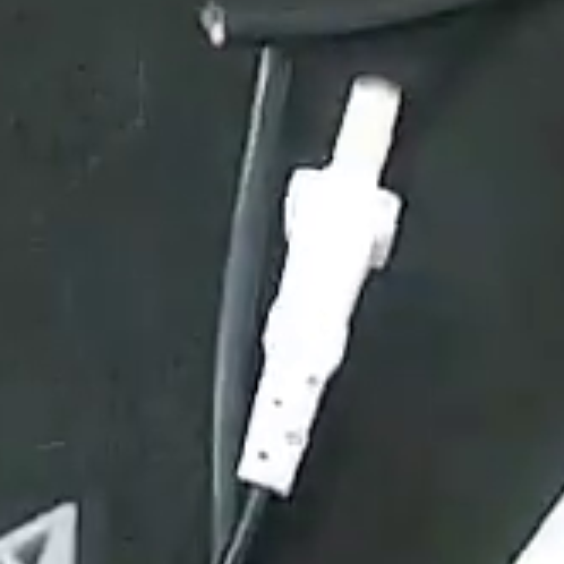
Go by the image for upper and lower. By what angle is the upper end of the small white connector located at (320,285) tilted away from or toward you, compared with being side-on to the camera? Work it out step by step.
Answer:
Ends: upper (380,79); lower (261,489)
Axis, lower to upper (right, down, forward): [0.28, -0.96, 0.07]
Result: Away by 5°.
